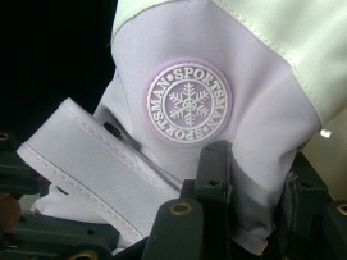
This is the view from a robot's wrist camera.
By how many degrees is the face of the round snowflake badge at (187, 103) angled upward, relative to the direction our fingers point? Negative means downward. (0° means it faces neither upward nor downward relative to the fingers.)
-7
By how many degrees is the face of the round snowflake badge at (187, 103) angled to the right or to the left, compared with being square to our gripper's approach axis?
left by 6°
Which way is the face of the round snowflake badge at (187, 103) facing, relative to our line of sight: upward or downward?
down
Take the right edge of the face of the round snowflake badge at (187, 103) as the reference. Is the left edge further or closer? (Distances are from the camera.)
further
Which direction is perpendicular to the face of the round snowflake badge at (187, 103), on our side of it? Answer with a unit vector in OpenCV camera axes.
x=-0.25, y=0.35, z=-0.90
